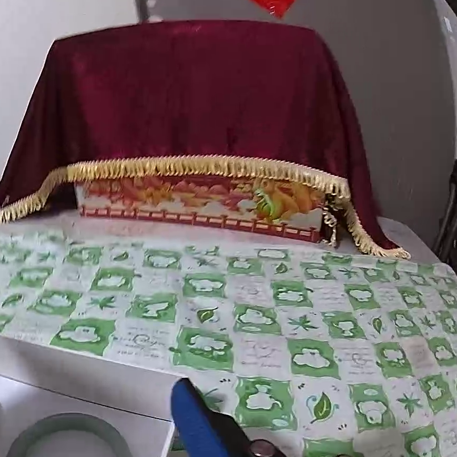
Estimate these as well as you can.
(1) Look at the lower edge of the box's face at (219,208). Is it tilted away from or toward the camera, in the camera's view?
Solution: Away from the camera
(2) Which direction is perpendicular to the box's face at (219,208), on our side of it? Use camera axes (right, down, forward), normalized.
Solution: [-0.06, 0.38, -0.92]
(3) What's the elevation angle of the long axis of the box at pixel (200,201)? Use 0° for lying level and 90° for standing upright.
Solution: 2 degrees
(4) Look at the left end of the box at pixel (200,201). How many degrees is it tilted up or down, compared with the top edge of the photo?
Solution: Up by 4 degrees
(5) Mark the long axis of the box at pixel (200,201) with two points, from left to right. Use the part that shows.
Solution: (75,199) and (323,215)
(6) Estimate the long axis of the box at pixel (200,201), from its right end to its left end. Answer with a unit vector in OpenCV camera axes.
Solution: [-1.00, -0.07, 0.04]
